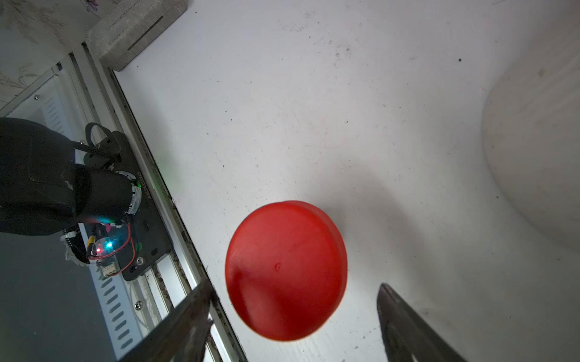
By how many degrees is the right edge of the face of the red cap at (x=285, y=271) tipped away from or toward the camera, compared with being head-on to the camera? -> Toward the camera by 13°.
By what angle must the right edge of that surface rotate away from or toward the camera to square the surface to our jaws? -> Turn it away from the camera by 11°.
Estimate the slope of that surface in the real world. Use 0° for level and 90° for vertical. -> 1°.
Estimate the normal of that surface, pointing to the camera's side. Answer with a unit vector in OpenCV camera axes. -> [-0.20, -0.22, -0.95]
